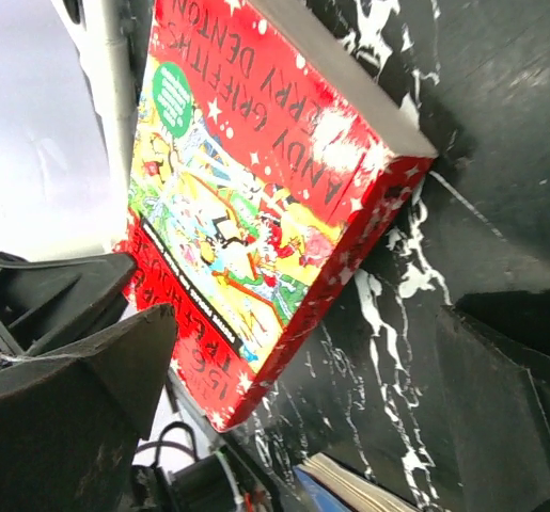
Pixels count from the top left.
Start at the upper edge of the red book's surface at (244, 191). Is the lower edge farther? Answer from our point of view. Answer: Yes.
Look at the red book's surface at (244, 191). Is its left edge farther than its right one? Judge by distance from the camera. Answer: Yes.
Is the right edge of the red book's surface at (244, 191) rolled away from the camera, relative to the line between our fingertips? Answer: No.
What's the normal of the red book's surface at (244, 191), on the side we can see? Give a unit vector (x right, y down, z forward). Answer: (-0.78, 0.22, -0.59)
